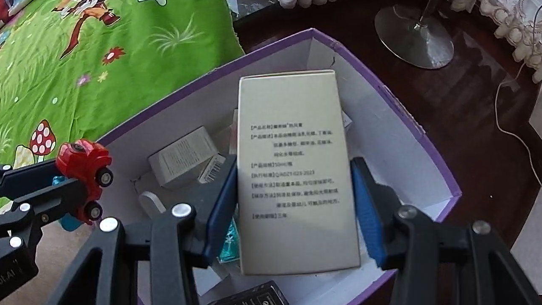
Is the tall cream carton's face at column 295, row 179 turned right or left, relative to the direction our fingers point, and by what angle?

Left by 1 degree.

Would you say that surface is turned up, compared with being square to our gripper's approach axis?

Yes.

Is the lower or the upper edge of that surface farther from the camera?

Upper.

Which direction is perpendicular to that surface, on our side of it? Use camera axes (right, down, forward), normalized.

[-0.09, -0.27, -0.96]

